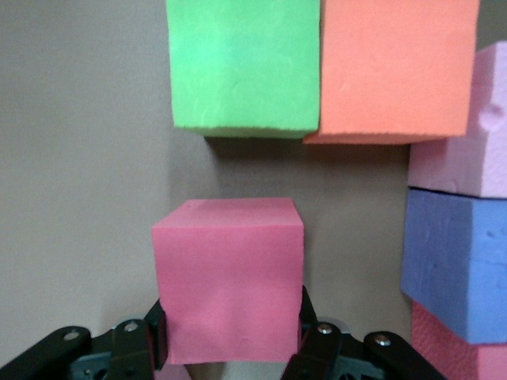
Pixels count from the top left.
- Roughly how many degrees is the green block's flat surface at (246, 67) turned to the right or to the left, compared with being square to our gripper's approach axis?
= 2 degrees to the left.
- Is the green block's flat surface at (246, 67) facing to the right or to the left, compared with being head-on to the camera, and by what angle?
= 4 degrees to the left.
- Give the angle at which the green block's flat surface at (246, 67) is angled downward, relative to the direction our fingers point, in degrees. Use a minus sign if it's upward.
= 2
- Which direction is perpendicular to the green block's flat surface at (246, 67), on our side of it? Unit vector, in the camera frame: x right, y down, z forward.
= [-0.04, 0.11, -0.99]
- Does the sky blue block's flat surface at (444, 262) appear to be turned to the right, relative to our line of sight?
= Nope.
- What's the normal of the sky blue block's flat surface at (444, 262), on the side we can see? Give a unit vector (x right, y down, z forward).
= [-1.00, -0.02, 0.01]
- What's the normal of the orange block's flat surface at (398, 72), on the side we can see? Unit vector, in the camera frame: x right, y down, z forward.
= [-0.02, 0.11, -0.99]
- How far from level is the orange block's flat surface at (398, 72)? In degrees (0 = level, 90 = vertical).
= 2 degrees.
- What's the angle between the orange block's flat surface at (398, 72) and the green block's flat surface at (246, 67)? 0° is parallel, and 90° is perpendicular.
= 1 degree.
